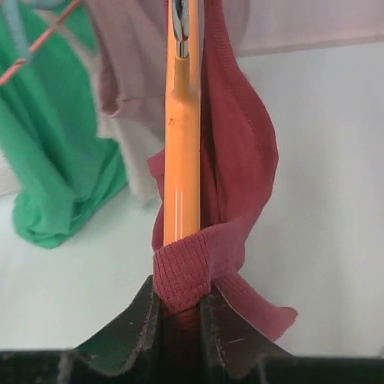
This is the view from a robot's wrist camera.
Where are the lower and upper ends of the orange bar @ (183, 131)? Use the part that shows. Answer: (180, 244) and (188, 0)
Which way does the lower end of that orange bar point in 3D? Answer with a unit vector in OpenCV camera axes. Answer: [-0.03, 0.96, -0.29]
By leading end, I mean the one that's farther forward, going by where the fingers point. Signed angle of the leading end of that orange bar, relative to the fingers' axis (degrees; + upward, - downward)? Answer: 30
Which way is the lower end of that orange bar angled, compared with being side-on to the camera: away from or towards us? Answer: towards us
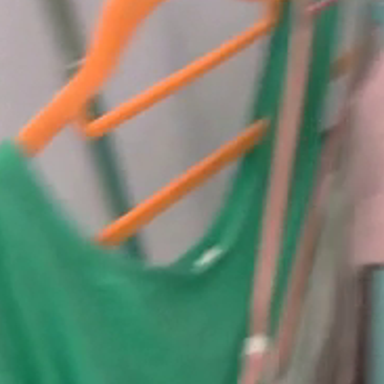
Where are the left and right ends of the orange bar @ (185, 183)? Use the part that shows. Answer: (102, 243) and (269, 123)
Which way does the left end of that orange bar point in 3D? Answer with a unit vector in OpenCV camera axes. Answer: [-0.66, 0.48, -0.57]
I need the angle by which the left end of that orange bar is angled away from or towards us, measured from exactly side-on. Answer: 35° towards us
